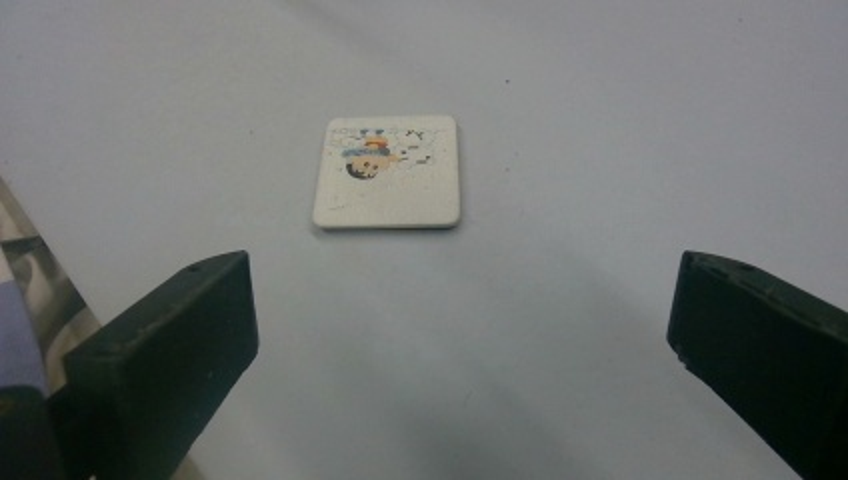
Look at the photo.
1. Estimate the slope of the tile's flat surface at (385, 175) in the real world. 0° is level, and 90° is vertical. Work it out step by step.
Normal (right, down, forward): [-0.02, -0.47, -0.88]
Up: [-0.03, -0.51, -0.86]
Result: 2°
